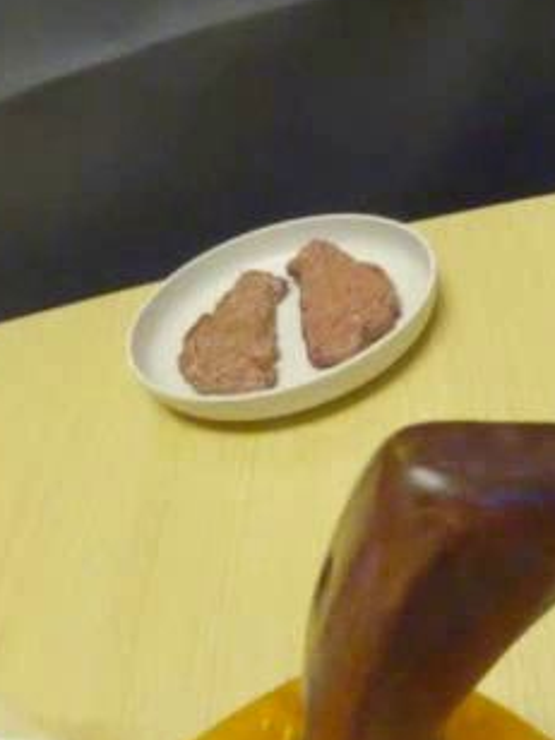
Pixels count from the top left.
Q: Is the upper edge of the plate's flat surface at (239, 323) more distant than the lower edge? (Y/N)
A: Y
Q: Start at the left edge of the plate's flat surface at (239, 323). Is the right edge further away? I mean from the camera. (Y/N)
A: N
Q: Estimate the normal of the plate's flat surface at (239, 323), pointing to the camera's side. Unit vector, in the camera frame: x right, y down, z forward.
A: [-0.37, -0.70, -0.61]
